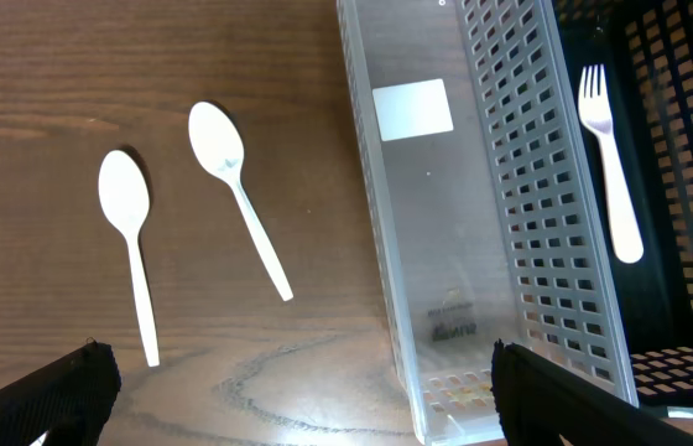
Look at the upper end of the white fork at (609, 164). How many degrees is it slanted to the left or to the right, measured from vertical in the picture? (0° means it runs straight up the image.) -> 14° left.
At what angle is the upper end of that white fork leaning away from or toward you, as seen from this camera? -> 4° away.
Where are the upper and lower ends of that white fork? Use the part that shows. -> (585, 67) and (634, 263)
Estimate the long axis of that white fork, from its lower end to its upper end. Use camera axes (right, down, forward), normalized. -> [-0.18, -0.98, 0.06]
